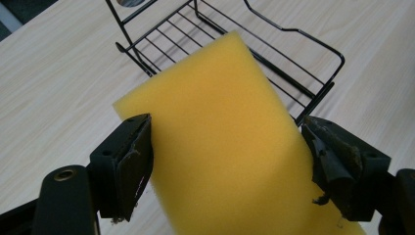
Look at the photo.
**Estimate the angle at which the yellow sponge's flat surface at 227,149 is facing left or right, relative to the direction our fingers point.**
4 deg left

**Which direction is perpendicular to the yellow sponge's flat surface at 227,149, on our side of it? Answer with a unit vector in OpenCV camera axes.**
[-0.06, -0.25, -0.97]

